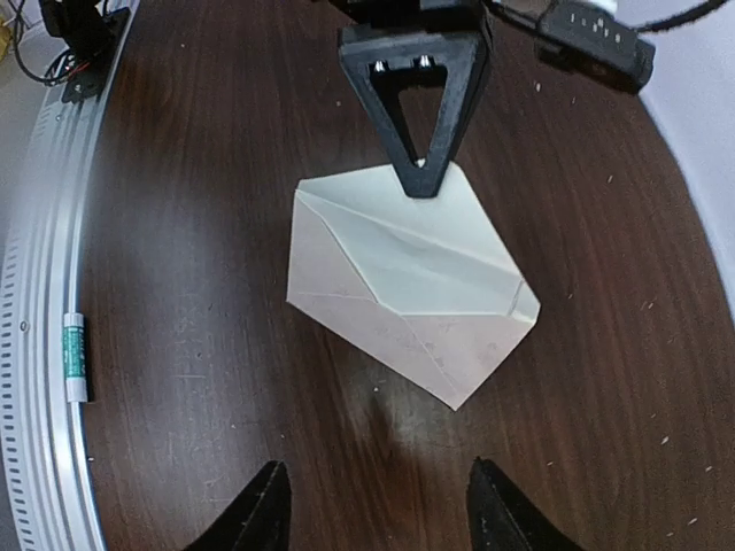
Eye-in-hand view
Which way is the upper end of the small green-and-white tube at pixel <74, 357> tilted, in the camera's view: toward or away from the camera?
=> Away
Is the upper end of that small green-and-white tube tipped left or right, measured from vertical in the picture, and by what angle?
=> 3 degrees left
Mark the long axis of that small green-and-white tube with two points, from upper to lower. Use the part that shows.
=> <73, 313> and <77, 402>
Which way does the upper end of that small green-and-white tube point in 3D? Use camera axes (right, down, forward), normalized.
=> x=-0.19, y=-0.94, z=0.28
